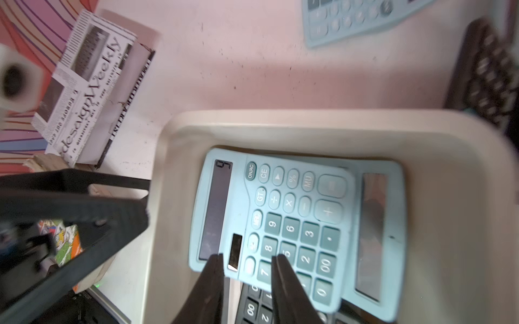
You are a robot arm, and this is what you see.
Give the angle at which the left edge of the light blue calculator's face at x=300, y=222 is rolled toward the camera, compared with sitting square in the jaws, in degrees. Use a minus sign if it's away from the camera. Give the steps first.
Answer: Normal (right, down, forward): (-0.22, -0.10, -0.97)
Line between the fingertips: (1.00, 0.01, 0.04)
Result: -15
